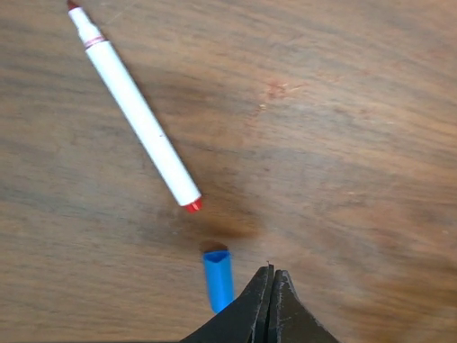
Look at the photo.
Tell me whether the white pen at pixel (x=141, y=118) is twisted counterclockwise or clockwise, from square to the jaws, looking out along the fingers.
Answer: CCW
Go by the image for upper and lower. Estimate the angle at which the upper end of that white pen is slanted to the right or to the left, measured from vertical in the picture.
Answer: 31 deg left
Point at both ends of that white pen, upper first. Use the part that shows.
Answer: (x=68, y=0) and (x=197, y=210)
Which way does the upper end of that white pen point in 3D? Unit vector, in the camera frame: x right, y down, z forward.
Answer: (-0.46, -0.87, -0.19)
